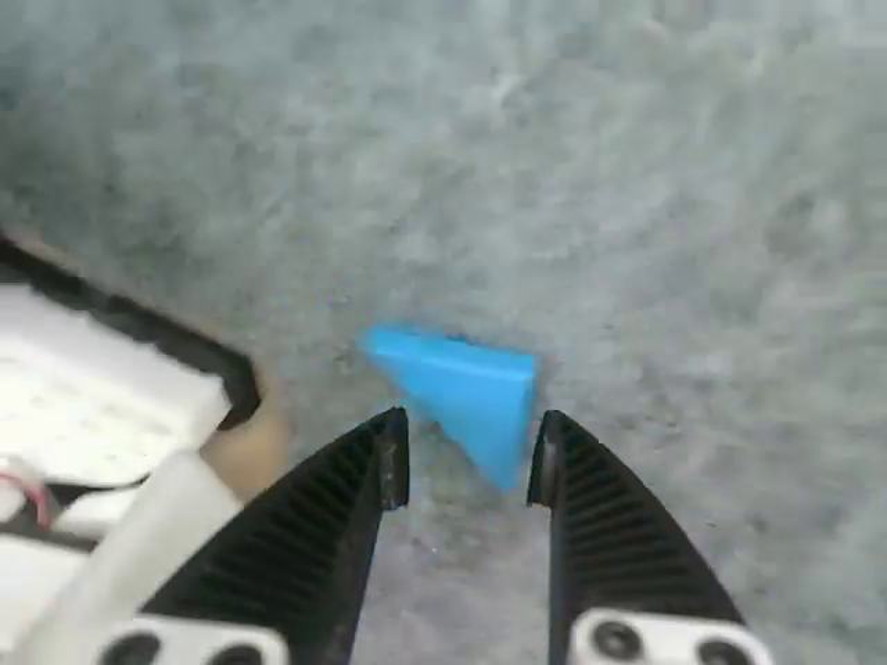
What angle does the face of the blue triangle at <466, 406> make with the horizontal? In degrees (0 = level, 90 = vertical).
6°
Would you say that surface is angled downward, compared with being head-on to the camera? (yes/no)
yes
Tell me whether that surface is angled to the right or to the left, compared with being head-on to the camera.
to the left
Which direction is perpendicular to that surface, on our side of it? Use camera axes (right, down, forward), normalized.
(-0.24, 0.58, -0.78)
